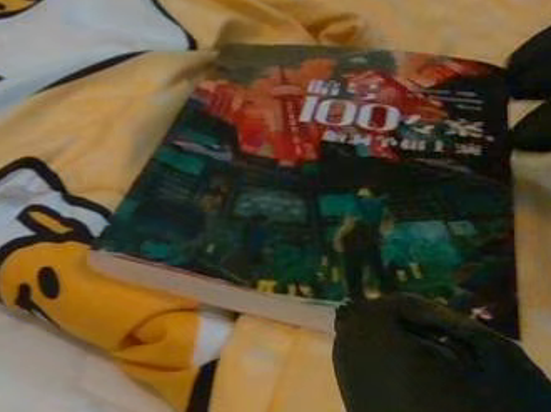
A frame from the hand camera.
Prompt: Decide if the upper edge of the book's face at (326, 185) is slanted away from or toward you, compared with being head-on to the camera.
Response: Away

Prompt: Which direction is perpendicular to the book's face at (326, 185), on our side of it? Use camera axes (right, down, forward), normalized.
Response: x=0.09, y=-0.80, z=-0.60

